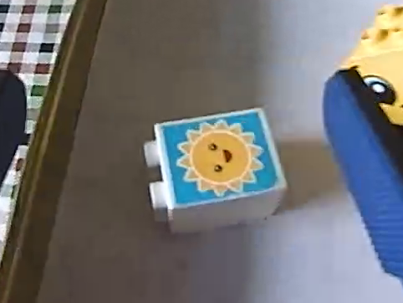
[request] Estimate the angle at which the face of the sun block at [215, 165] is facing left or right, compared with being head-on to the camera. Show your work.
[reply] Normal (right, down, forward): [0.06, -0.40, -0.91]
Result: right by 5 degrees
